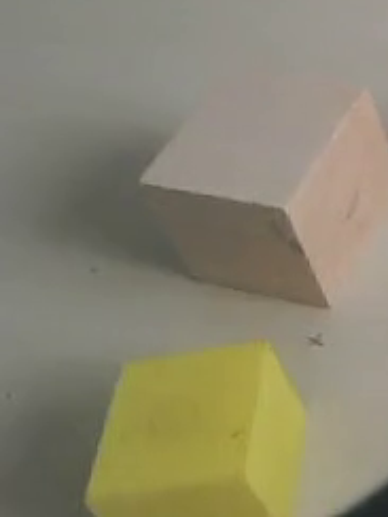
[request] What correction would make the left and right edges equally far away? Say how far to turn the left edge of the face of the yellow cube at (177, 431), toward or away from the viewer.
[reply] turn it 22° toward the viewer
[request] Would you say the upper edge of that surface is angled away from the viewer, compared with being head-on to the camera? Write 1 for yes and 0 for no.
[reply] 1
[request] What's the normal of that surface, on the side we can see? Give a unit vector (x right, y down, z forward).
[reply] x=-0.31, y=-0.59, z=-0.74
